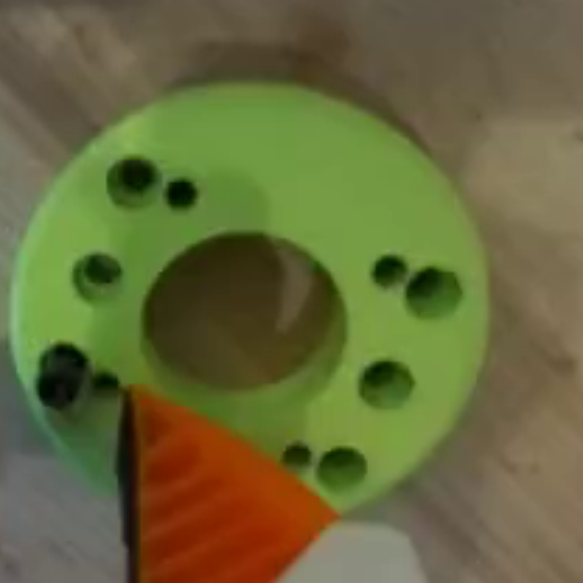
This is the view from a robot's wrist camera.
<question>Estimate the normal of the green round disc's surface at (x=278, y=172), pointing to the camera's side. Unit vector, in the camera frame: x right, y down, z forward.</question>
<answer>(0.09, 0.25, -0.96)</answer>
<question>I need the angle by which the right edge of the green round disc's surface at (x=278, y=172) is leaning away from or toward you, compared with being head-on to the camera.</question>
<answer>5 degrees away.</answer>
